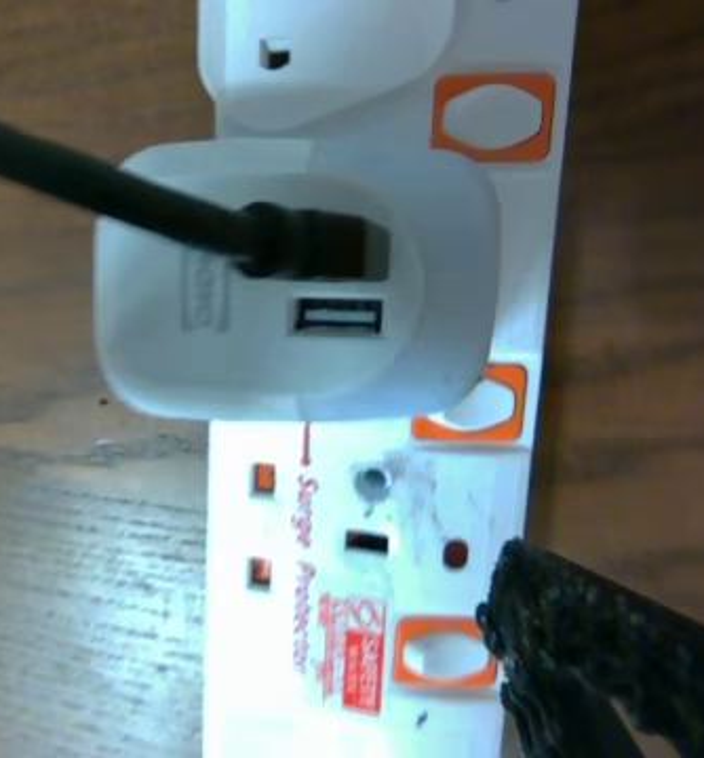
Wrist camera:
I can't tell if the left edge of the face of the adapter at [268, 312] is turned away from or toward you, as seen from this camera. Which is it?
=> Away
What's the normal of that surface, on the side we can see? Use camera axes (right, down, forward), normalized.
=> x=-0.11, y=0.18, z=-0.98
